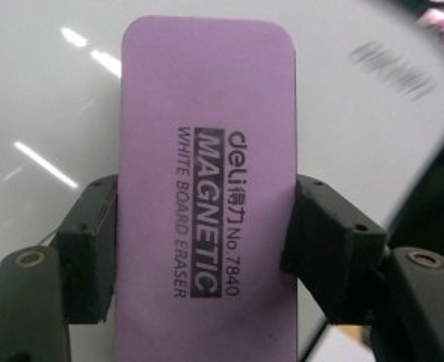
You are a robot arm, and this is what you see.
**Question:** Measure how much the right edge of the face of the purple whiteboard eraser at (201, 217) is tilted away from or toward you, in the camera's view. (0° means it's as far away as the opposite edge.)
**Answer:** 7 degrees away

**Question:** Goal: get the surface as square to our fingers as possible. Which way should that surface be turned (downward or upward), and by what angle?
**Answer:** turn it 20 degrees down

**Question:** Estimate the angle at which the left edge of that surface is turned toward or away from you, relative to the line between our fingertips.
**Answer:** 2 degrees toward

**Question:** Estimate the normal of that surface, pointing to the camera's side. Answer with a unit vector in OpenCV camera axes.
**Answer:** (0.19, -0.03, -0.98)

